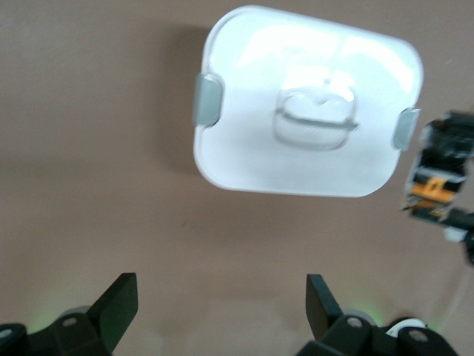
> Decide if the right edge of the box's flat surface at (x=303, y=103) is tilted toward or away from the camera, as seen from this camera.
away from the camera
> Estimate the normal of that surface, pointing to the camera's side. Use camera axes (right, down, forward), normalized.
x=0.21, y=0.31, z=-0.93
